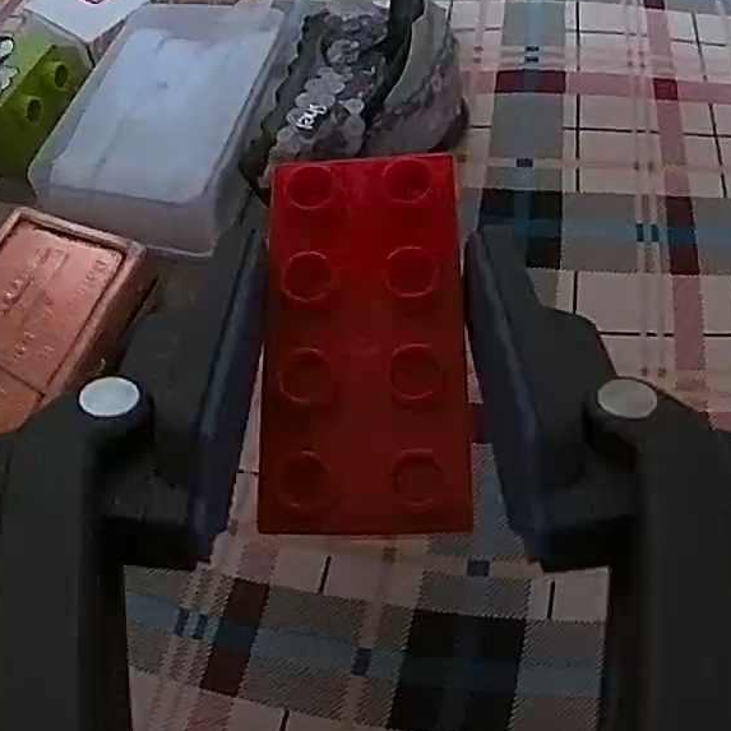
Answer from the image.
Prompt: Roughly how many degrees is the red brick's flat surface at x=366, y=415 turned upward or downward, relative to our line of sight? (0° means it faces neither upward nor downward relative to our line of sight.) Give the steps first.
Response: Normal (right, down, forward): x=-0.08, y=-0.10, z=-0.99
Result: Upward by 2°

